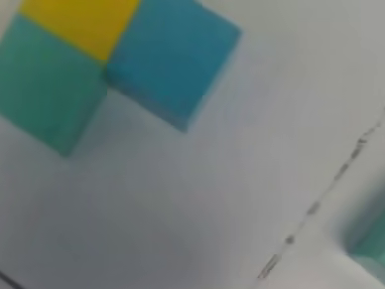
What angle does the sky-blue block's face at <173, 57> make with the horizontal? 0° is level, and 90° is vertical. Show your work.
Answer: Normal (right, down, forward): [0.15, -0.08, -0.99]
Up: [0.11, -0.14, -0.98]
Result: 4°
